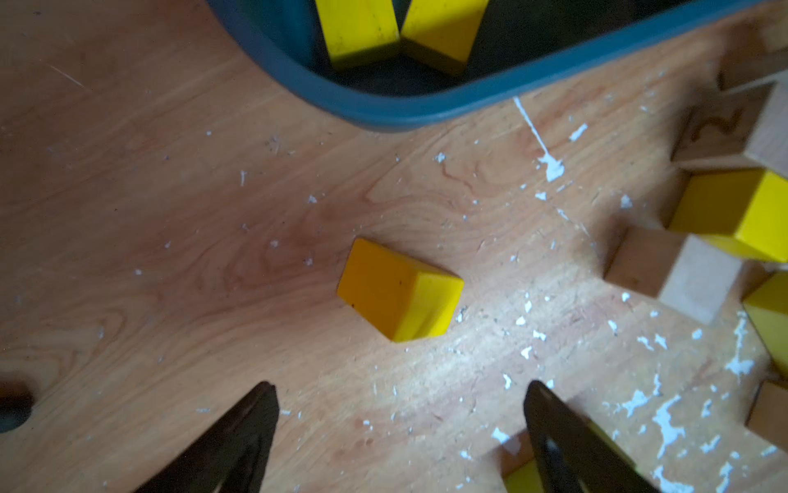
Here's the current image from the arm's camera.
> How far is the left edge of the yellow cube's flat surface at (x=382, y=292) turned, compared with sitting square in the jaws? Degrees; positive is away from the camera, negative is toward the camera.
38
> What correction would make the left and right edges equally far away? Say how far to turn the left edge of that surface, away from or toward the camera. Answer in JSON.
{"turn": "toward", "degrees": 41}
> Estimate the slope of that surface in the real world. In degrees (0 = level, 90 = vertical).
46°
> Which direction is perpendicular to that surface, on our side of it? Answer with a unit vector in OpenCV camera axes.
x=-0.62, y=-0.16, z=-0.77
